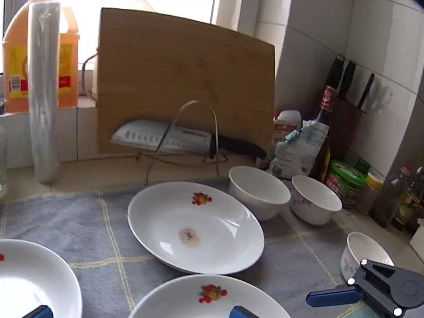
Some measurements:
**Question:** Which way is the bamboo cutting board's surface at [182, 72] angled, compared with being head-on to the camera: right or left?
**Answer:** right

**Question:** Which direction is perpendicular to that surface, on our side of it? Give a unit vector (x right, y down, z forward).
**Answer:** [0.53, 0.15, -0.83]

